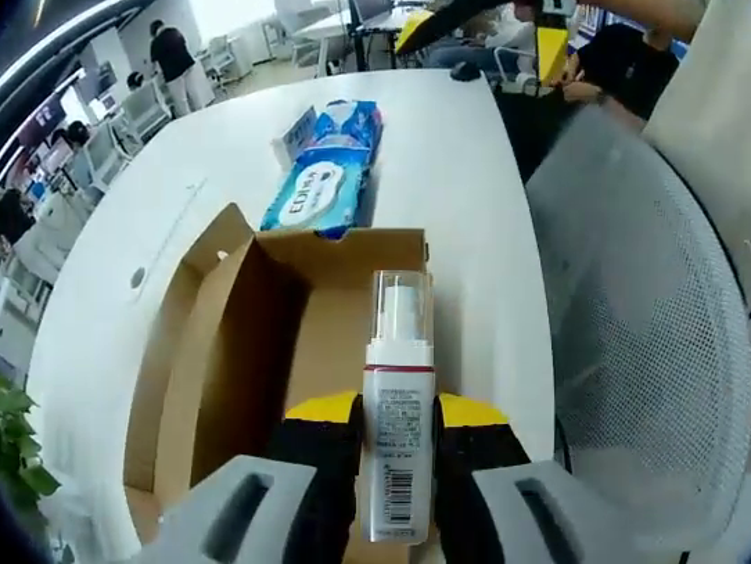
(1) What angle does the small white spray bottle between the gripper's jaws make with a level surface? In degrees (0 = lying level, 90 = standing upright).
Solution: 5°
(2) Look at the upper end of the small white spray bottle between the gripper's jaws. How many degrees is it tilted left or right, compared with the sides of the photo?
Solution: Right by 1°
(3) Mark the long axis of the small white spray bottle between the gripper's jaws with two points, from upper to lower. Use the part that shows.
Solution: (400, 272) and (398, 543)
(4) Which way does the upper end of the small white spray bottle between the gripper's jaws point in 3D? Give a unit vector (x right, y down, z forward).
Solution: [0.05, -0.91, 0.42]
